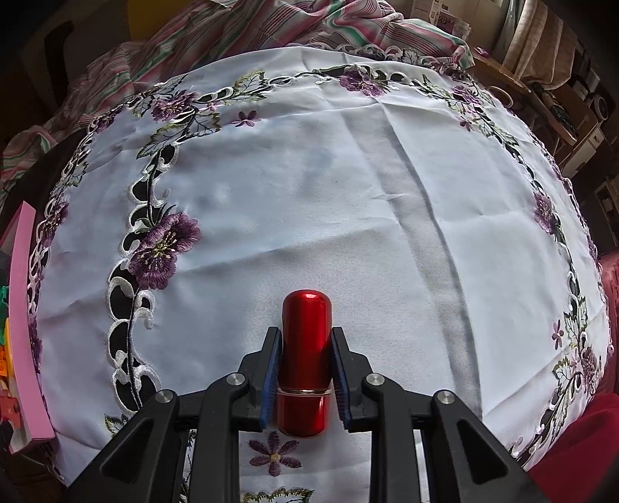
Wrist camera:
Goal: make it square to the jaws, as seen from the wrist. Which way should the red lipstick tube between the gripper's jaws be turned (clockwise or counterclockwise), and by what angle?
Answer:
Turn it CCW by 6 degrees
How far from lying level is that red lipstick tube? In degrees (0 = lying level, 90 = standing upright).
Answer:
1 degree
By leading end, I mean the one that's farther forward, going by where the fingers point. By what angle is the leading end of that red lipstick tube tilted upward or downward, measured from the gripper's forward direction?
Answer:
Up by 57 degrees
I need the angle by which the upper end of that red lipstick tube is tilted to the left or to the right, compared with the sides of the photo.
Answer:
Right by 6 degrees
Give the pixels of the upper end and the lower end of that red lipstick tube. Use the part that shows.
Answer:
[312, 290] and [297, 437]
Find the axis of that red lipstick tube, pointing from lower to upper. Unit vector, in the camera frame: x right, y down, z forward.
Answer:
[0.09, -0.92, 0.38]
